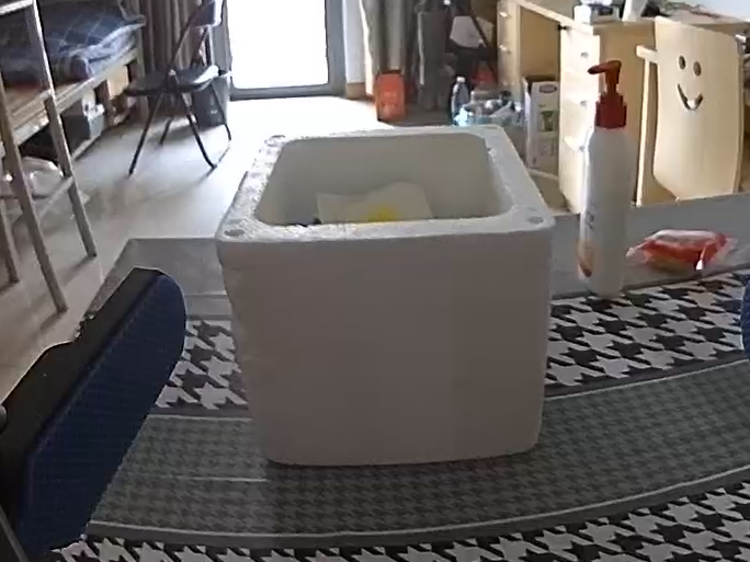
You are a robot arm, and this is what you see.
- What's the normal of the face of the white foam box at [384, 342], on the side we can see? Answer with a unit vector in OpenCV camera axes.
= [0.00, 0.51, -0.86]
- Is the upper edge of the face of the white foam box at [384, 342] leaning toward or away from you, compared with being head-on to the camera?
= Toward me
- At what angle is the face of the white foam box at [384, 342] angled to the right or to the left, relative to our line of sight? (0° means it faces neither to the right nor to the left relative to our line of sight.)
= 1 degree to the right
